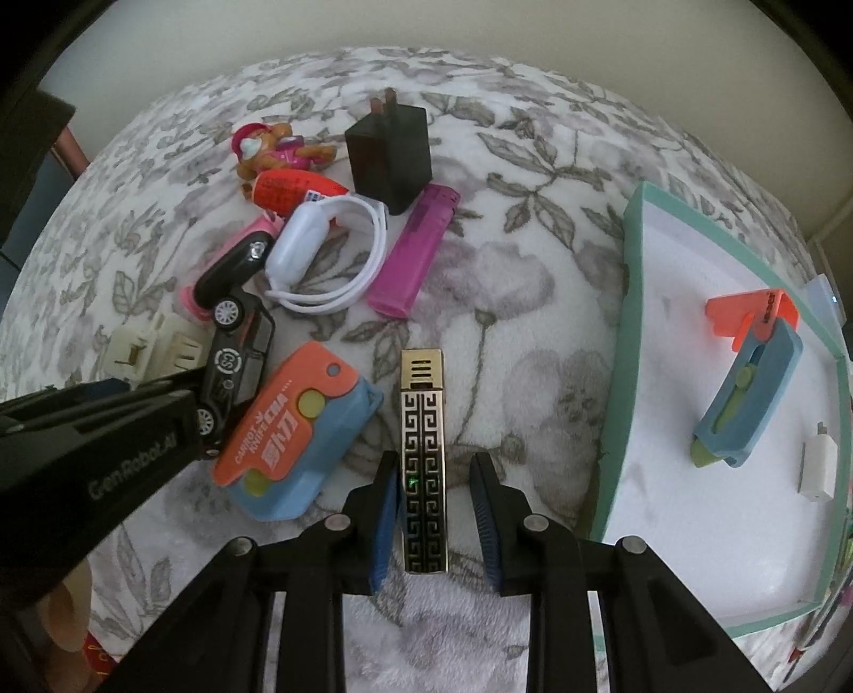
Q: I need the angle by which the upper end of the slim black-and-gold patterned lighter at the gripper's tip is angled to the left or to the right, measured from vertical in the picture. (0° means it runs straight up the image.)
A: 0 degrees.
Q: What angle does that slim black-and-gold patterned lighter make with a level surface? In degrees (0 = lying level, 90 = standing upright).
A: 1 degree.
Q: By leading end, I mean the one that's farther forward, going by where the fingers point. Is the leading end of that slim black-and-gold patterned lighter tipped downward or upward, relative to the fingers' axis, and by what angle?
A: Up by 60 degrees.
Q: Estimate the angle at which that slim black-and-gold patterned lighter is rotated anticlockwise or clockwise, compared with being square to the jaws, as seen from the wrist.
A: Anticlockwise by 1 degree.
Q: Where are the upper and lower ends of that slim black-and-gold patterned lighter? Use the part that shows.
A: (422, 348) and (424, 572)
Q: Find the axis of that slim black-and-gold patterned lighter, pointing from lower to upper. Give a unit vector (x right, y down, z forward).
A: (0.00, -0.94, 0.35)
